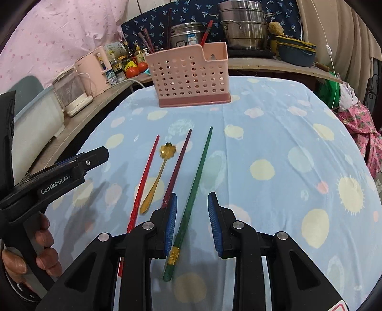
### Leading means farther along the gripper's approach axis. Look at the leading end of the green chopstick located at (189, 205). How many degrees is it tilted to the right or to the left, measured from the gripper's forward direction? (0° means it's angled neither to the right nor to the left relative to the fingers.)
Right by 18 degrees.

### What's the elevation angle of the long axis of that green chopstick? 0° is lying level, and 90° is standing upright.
1 degree.

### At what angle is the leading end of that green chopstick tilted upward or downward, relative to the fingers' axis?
Up by 35 degrees.

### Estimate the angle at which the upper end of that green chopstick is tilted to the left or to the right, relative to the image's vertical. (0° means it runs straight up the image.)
Right by 17 degrees.

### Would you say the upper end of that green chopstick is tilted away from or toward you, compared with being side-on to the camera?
Away.

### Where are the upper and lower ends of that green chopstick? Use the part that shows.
(212, 126) and (165, 281)

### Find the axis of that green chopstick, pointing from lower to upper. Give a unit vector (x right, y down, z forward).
(0.26, -0.71, 0.66)

